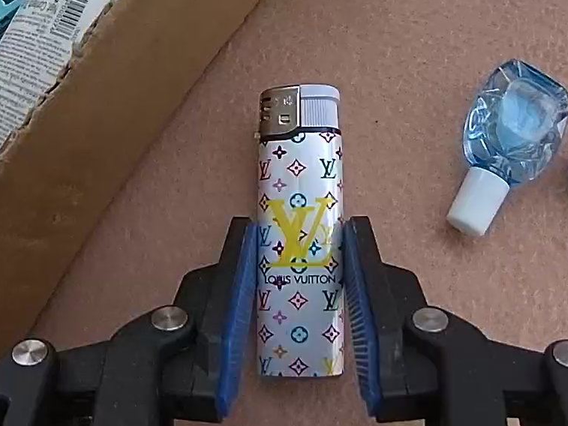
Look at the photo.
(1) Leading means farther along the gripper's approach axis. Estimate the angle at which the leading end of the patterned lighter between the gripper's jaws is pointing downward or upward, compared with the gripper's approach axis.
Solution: 62 degrees up
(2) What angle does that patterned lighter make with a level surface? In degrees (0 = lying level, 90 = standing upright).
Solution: 9 degrees
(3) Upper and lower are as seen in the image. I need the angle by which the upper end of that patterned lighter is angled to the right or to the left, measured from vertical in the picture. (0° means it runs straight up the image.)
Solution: 1 degree left
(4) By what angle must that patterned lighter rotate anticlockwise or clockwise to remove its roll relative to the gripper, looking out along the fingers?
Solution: Turn it 1 degree clockwise
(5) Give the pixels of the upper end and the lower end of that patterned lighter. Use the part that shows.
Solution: x=297, y=85 and x=302, y=376
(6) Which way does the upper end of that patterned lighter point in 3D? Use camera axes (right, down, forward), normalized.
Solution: [-0.01, -1.00, 0.01]
